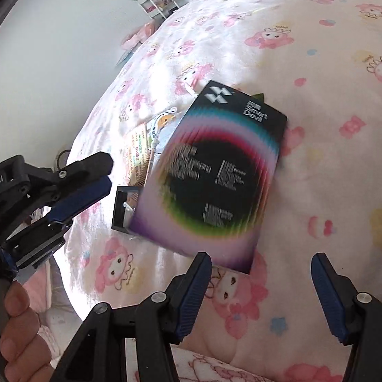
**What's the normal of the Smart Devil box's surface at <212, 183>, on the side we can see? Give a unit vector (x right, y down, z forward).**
[0.02, -0.20, -0.98]

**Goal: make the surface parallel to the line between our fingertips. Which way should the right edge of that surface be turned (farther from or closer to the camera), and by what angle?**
turn it closer to the camera by 20 degrees

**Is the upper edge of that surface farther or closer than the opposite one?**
farther

